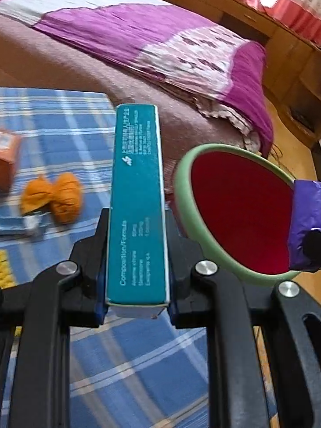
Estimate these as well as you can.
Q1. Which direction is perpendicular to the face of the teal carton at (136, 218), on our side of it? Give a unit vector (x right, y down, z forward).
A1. x=0.03, y=-0.45, z=-0.89

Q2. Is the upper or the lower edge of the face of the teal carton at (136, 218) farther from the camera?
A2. Upper.

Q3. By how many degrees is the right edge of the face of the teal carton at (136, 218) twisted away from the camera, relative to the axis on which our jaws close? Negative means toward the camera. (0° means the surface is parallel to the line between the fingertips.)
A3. -3

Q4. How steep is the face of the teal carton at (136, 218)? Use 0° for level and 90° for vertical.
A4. 25 degrees.

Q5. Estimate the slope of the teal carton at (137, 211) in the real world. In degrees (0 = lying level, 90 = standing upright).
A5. 10 degrees.

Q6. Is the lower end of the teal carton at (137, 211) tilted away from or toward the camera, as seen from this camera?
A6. Toward.

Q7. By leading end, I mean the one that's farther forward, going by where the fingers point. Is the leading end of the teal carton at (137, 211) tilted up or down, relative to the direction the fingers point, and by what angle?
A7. Up by 34 degrees.

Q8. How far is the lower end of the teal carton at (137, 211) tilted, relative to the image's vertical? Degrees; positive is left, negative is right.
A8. 0

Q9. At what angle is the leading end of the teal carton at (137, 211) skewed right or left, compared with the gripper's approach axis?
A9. 0 degrees.

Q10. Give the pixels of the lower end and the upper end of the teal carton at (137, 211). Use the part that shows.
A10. (136, 317) and (138, 104)

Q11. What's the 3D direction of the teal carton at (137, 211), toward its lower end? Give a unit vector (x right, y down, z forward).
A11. x=0.04, y=0.89, z=-0.45

